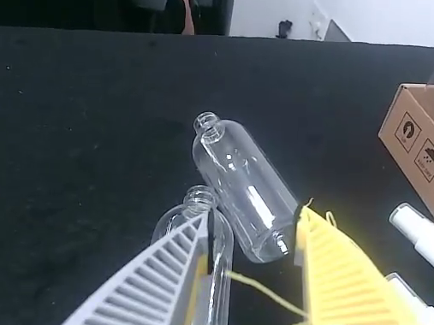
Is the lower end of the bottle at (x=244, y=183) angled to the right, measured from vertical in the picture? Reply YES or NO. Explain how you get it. Ends: lower (x=283, y=256); upper (x=205, y=111)
Result: YES
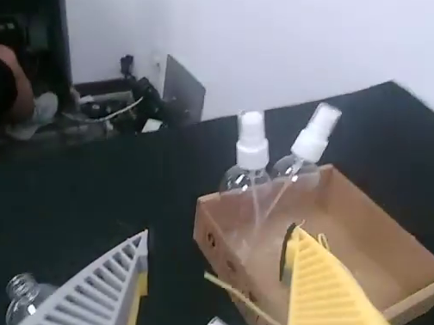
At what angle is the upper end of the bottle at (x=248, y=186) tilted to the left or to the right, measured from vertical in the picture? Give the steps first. Ends: upper (x=255, y=111); lower (x=242, y=261)
Result: right by 5°
